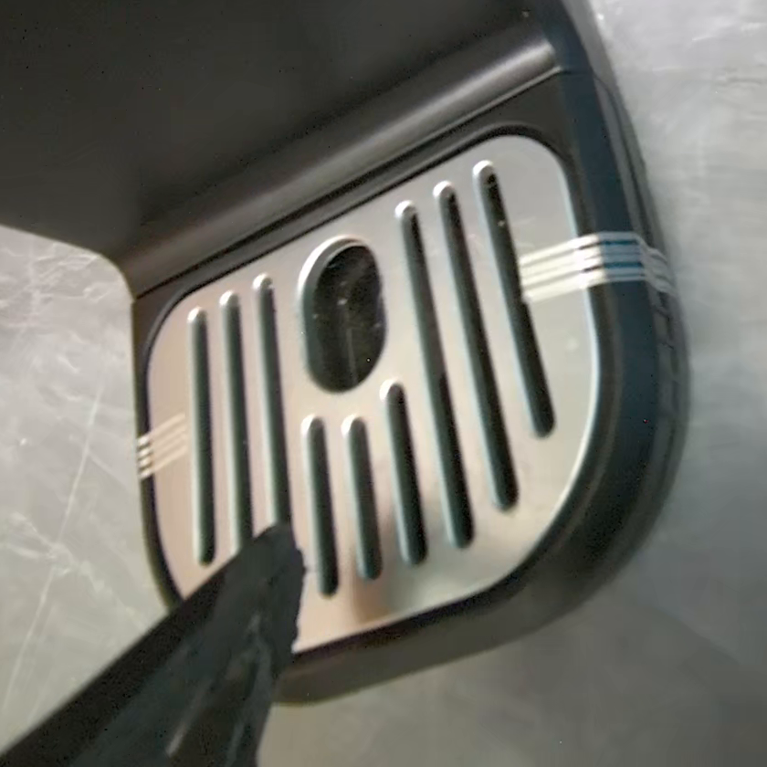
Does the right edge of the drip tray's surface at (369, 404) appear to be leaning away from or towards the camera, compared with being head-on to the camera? Towards
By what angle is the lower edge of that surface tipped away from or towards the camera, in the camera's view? 3 degrees towards
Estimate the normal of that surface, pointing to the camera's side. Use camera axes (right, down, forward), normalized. (-0.63, -0.07, -0.77)
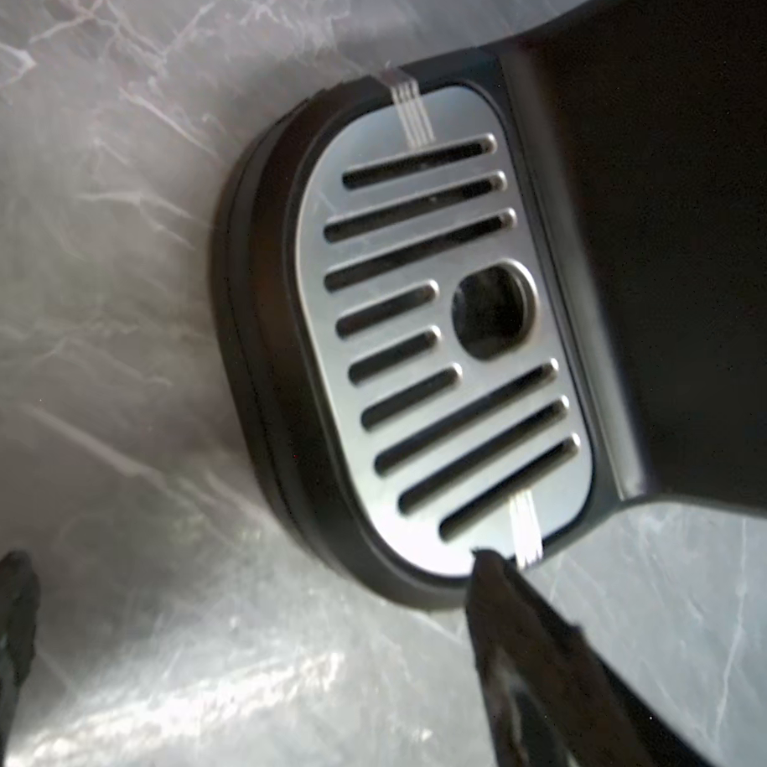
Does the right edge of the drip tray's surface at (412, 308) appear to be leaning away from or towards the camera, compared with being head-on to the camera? Away
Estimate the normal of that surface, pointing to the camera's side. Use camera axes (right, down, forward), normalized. (0.60, 0.03, -0.80)
